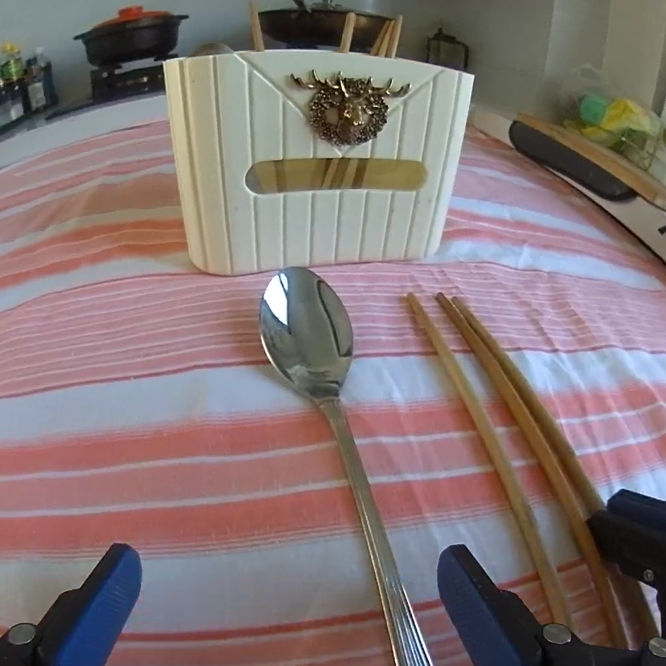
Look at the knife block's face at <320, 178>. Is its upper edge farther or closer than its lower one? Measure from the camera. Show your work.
Normal (right, down, forward): [0.27, 0.66, -0.70]
Result: Closer
